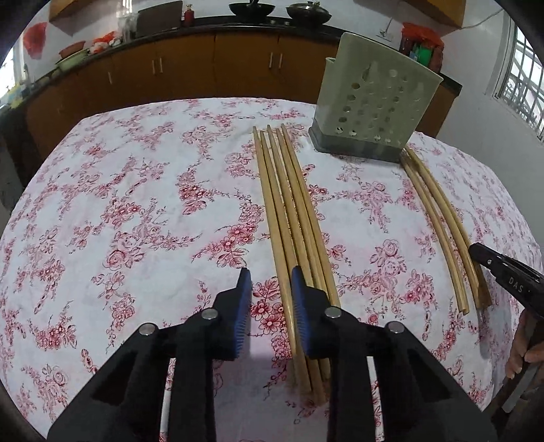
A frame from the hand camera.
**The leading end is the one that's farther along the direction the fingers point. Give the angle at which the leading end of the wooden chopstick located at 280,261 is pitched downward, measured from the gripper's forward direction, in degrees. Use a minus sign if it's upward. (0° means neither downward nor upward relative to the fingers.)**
-39

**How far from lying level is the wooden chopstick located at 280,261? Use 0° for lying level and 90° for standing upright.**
0°

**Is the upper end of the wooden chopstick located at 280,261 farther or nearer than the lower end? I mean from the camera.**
Farther

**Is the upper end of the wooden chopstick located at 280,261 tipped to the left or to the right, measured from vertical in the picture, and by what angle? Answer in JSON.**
{"direction": "left", "degrees": 10}

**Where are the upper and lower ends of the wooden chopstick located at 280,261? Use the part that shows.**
254,126 and 304,394

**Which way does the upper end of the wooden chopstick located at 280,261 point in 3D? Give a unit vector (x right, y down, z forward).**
x=-0.15, y=-0.80, z=0.58

